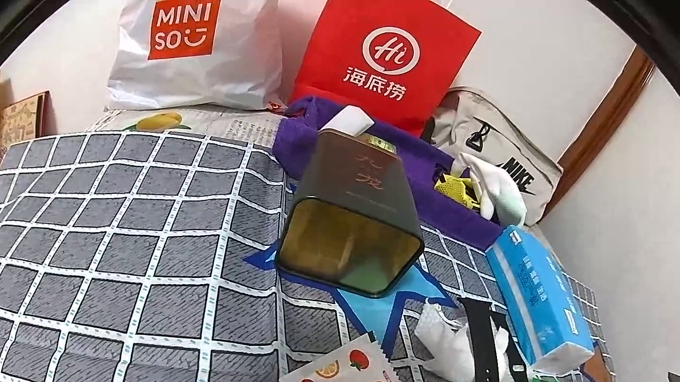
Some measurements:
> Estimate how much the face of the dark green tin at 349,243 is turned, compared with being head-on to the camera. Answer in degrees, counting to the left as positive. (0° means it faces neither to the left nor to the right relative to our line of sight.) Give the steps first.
Normal (right, down, forward): x=-0.06, y=0.51, z=-0.86
Result: 3
